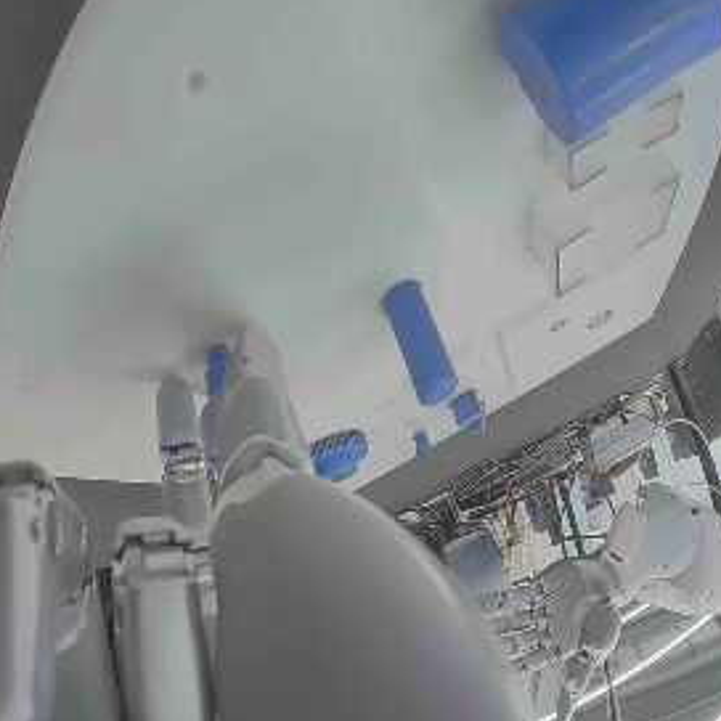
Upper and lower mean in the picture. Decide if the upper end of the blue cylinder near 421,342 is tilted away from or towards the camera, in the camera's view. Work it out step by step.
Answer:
Ends: upper 396,285; lower 445,400
Axis, lower to upper (right, down, forward): (-0.35, -0.80, 0.49)
Result: Away
